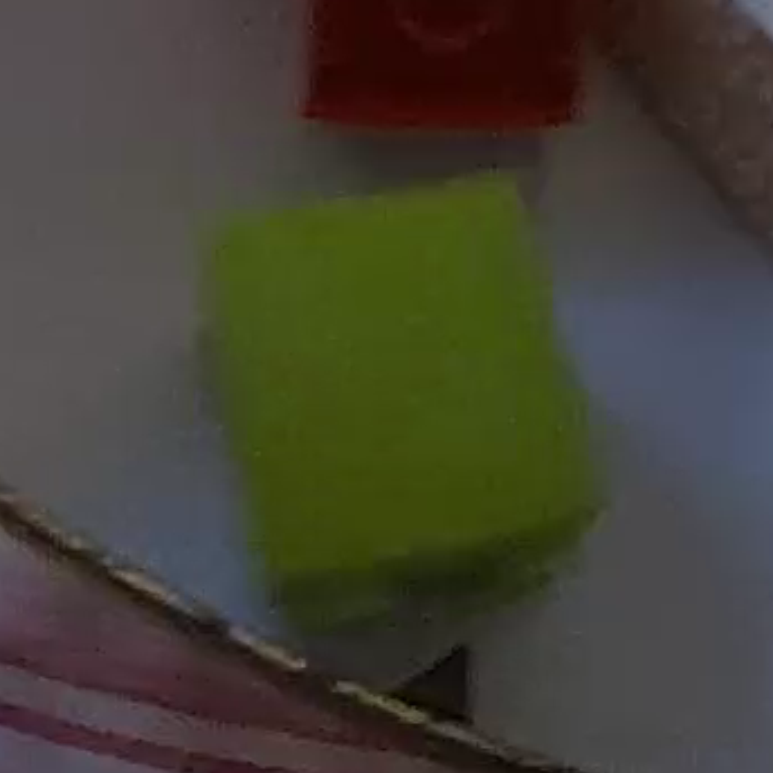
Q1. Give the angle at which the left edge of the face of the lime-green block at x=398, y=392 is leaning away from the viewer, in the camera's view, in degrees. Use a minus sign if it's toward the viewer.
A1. -2

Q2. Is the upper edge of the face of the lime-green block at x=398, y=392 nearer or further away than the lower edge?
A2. further away

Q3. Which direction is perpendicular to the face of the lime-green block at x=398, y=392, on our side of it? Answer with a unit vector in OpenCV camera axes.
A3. x=0.03, y=-0.21, z=-0.98

